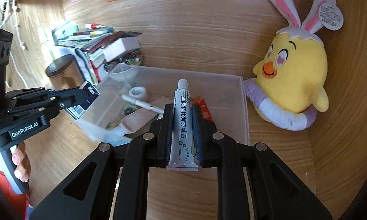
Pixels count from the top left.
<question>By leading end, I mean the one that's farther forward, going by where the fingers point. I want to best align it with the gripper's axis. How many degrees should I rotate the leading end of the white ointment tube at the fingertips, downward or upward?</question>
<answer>Turn it downward by 29°</answer>
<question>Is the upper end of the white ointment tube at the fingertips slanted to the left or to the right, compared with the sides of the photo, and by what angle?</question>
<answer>To the right by 2°</answer>
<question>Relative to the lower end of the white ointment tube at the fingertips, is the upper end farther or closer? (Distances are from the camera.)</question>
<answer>Farther</answer>
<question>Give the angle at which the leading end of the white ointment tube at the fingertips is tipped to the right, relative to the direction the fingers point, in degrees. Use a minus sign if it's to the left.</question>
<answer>2</answer>
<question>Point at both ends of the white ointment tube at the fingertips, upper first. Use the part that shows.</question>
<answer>(183,79) and (181,170)</answer>
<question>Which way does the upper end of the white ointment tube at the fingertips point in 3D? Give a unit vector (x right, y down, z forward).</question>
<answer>[0.02, -0.85, 0.53]</answer>
